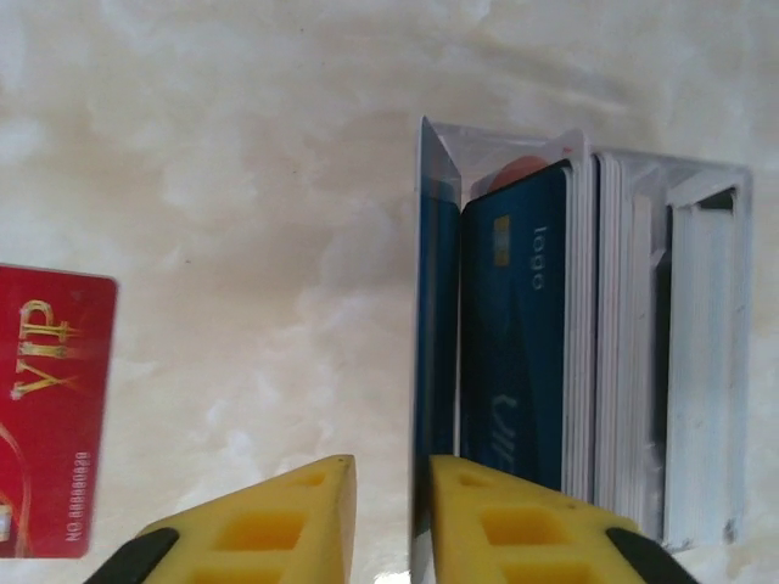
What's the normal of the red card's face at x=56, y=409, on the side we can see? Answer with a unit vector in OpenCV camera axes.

[0.18, 0.02, -0.98]

